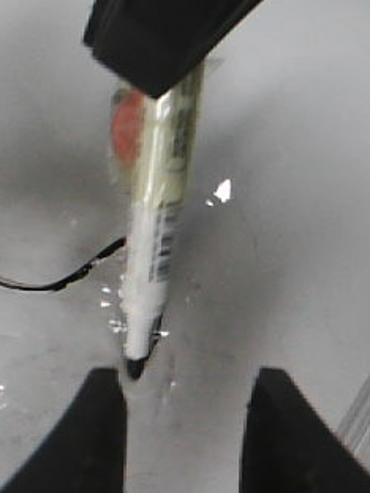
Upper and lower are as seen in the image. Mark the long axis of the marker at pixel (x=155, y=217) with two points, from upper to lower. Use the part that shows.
(x=179, y=59) and (x=130, y=377)

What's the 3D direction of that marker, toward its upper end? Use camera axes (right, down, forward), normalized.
x=0.16, y=-0.90, z=-0.40

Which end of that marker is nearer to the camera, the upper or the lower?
upper

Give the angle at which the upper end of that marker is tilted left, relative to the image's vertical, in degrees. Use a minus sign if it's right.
-9

